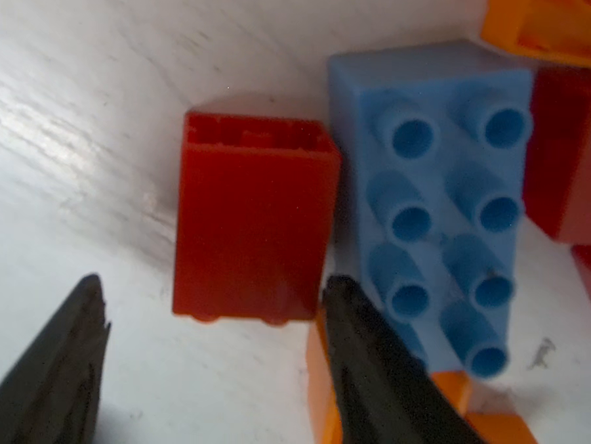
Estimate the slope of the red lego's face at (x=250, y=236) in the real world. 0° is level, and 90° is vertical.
2°.
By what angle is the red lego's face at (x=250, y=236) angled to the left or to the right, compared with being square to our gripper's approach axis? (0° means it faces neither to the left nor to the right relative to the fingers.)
0°.
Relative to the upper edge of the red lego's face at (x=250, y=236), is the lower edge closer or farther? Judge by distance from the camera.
Farther.
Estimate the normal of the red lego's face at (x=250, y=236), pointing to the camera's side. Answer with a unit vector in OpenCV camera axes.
(0.18, 0.56, -0.81)
